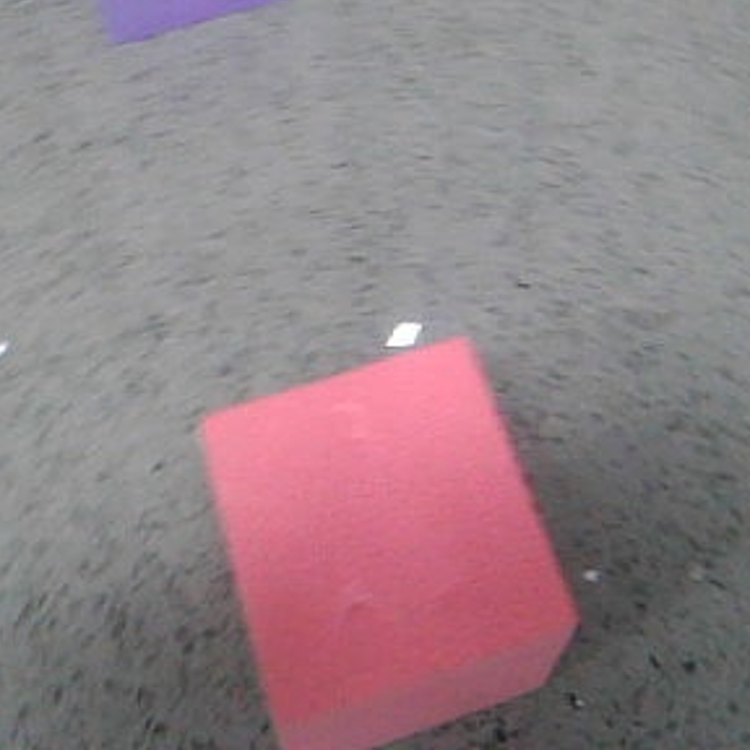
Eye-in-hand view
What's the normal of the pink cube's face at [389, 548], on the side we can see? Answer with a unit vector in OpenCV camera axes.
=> [-0.01, -0.37, -0.93]
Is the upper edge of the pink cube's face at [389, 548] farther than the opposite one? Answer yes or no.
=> Yes.
